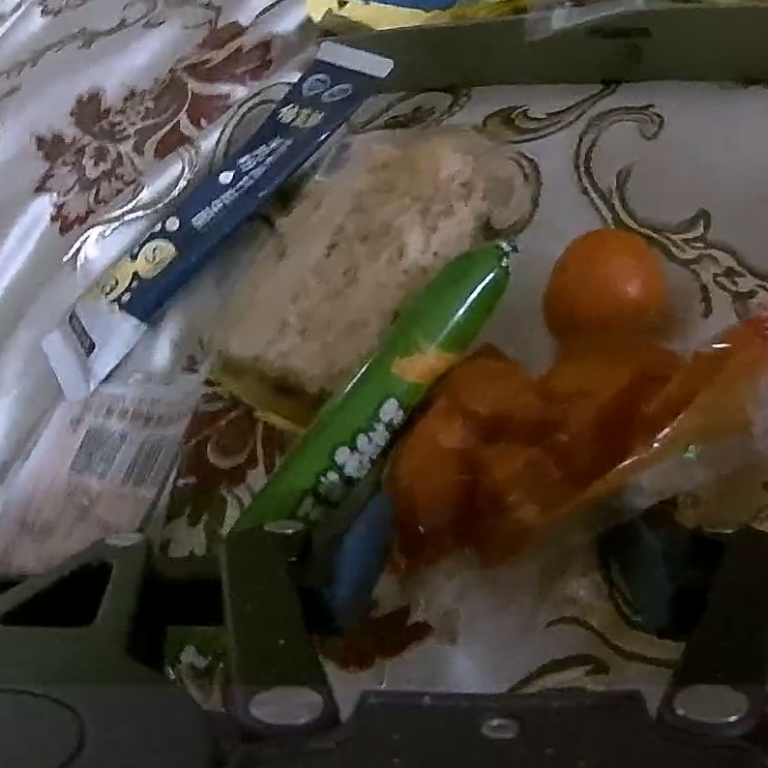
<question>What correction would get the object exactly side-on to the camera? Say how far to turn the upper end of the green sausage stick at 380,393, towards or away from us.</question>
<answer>Turn it towards us by 11 deg.</answer>
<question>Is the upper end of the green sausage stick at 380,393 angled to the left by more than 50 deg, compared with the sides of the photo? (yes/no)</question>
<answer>No.</answer>
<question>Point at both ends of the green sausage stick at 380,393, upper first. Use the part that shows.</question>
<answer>506,241 and 256,545</answer>
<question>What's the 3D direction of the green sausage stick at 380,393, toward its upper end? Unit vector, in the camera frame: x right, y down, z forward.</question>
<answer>x=0.63, y=-0.76, z=0.18</answer>
